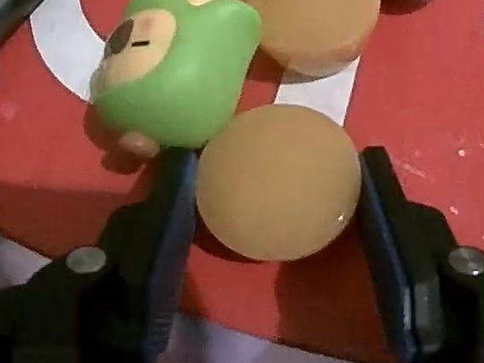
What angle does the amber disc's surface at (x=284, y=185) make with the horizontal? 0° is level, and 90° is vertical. 4°
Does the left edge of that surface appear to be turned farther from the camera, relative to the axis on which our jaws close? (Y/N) Y
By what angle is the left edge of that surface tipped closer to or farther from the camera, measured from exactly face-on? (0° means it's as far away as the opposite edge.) 10° farther
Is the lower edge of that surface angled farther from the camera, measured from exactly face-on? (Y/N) N
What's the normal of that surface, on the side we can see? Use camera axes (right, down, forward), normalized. [-0.23, -0.40, -0.89]
